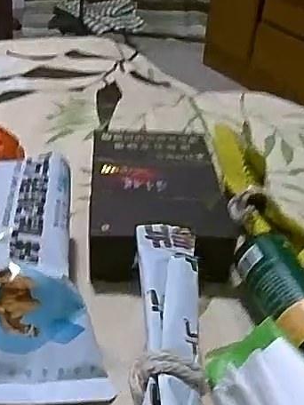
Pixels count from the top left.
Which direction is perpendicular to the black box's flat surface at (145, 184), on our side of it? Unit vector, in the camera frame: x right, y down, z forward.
x=0.08, y=-0.84, z=-0.54
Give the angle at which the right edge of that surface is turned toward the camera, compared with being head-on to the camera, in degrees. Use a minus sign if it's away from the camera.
-8
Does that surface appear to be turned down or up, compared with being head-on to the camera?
up
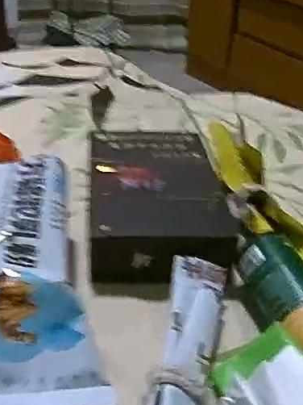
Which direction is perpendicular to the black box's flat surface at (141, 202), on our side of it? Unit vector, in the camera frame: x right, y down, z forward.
x=0.06, y=-0.84, z=-0.54
